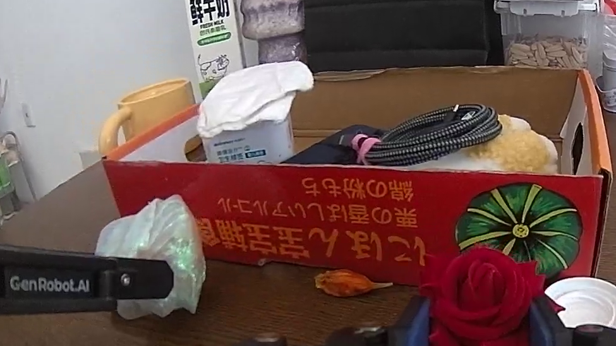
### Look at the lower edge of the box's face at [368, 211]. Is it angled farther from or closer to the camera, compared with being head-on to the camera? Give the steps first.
Normal (right, down, forward): (-0.46, 0.45, -0.77)
Result: farther from the camera

